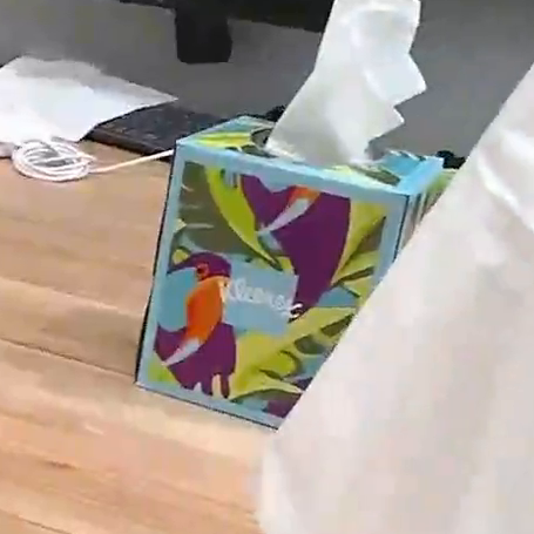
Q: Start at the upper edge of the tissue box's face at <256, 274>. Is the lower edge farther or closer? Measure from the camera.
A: Farther
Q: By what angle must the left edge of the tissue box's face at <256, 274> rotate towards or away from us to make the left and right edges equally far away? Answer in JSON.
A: {"turn": "towards", "degrees": 16}
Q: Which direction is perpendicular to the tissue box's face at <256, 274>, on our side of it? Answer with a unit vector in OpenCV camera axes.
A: [-0.25, 0.23, -0.94]
